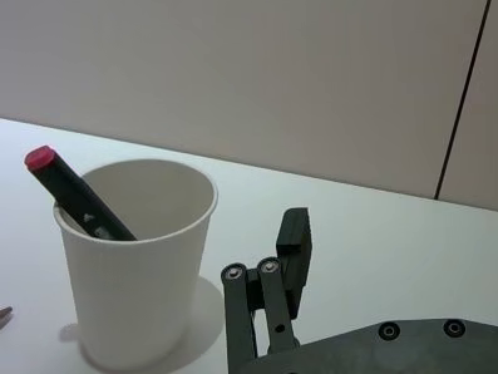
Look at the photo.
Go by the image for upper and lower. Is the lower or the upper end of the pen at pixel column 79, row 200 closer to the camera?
Upper
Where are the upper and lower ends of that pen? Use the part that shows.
column 31, row 151 and column 125, row 247
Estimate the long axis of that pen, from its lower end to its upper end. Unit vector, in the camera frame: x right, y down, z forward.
(-0.48, -0.68, -0.56)
